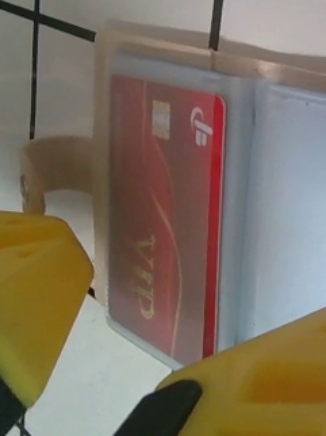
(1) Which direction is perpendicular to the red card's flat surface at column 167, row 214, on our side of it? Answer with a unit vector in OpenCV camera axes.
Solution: x=-0.81, y=0.22, z=-0.54
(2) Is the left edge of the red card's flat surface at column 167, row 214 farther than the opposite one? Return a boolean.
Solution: true
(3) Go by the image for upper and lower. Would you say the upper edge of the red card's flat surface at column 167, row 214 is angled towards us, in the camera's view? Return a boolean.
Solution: true
